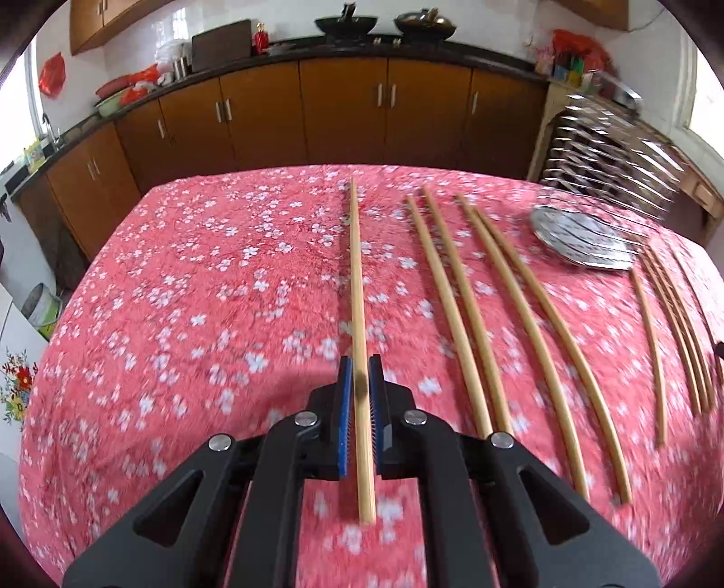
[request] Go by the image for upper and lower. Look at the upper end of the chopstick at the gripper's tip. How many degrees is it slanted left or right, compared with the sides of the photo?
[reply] Left by 2 degrees
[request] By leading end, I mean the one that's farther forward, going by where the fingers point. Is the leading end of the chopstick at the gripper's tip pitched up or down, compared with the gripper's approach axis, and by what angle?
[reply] Up by 36 degrees
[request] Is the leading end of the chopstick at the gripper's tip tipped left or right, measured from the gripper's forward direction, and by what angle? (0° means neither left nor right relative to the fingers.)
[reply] Left by 2 degrees
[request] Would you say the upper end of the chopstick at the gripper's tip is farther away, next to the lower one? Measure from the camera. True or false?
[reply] True
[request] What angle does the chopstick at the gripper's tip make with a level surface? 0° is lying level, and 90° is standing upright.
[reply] 0 degrees
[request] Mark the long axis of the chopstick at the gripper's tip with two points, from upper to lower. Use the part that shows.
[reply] [353, 177] and [367, 524]
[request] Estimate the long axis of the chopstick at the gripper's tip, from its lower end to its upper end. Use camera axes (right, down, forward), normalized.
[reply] x=-0.04, y=-0.78, z=0.63
